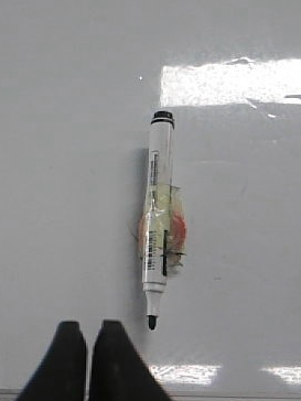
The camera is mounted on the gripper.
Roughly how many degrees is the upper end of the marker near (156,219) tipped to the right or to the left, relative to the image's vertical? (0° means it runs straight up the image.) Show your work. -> Ends: upper (162,111); lower (150,328)
Result: 3 deg right.
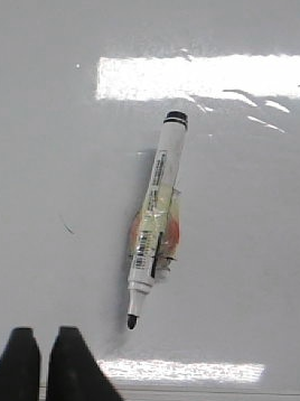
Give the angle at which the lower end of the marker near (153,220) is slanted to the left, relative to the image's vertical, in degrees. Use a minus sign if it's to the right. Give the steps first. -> Ends: lower (129,328); upper (178,111)
Result: 12
